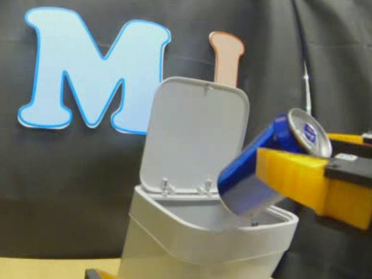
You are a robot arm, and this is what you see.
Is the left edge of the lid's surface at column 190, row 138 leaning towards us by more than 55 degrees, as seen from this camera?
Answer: no
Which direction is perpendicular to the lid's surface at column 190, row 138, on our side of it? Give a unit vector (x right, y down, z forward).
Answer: [0.57, 0.11, -0.81]
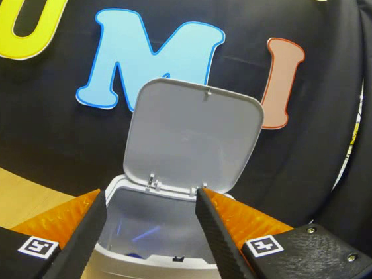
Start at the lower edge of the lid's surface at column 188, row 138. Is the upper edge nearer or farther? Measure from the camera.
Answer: nearer
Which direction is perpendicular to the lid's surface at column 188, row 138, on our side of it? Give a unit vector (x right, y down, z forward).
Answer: [0.02, 0.42, -0.91]
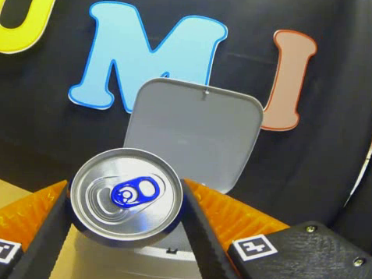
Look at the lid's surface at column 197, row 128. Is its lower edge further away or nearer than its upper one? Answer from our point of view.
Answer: further away
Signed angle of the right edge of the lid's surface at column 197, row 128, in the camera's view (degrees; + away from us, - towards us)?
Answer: 4
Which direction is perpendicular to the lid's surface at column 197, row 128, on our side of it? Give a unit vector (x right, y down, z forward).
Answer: [0.01, 0.39, -0.92]
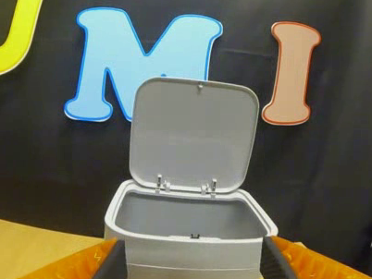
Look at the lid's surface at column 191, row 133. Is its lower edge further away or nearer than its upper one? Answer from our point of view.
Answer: further away
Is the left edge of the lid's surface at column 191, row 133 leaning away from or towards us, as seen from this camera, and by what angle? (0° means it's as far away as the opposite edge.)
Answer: towards by 3 degrees
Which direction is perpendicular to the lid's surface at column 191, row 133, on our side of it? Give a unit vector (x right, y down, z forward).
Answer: [0.04, 0.33, -0.94]
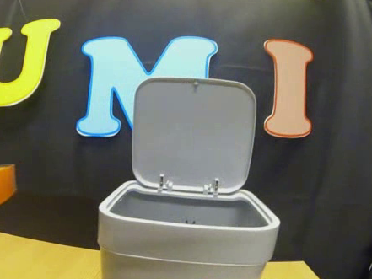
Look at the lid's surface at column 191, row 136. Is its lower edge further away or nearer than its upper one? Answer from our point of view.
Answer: further away
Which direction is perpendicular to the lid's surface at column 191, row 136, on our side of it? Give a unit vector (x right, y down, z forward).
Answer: [-0.02, 0.16, -0.99]
